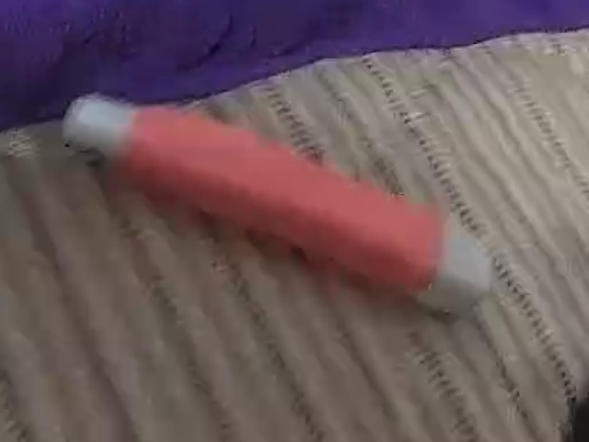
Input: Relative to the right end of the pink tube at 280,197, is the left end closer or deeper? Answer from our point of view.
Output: closer
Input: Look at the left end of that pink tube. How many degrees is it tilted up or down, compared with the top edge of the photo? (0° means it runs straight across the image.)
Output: 22 degrees up
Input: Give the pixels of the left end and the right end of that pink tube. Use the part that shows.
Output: 64,116 and 489,289
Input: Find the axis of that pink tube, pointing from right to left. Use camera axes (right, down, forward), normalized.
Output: x=-0.92, y=-0.35, z=-0.19
